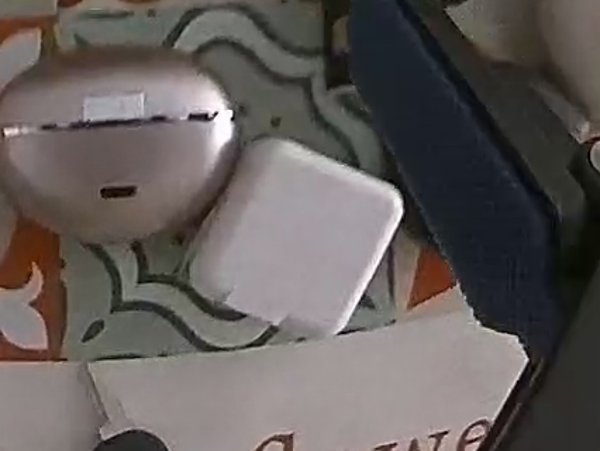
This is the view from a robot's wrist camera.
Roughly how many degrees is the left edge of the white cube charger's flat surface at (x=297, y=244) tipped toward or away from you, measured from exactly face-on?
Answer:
15° toward
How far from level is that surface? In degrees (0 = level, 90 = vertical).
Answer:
2°
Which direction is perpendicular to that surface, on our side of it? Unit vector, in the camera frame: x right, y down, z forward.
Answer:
x=0.26, y=0.09, z=-0.96
